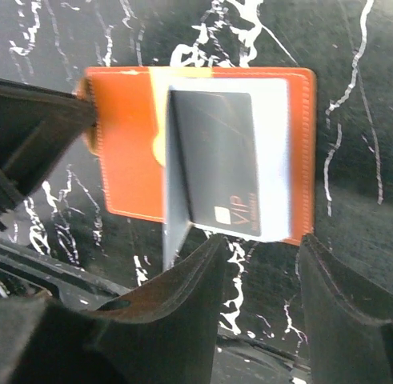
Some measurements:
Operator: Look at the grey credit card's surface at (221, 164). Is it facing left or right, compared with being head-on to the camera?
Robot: left
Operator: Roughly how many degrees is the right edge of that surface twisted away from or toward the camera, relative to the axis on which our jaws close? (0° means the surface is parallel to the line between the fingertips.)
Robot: toward the camera by 28°
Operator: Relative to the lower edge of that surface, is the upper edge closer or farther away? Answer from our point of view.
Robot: closer
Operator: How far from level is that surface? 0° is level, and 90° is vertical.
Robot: 4°
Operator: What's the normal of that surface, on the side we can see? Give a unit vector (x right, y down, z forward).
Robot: x=-0.61, y=0.39, z=-0.69
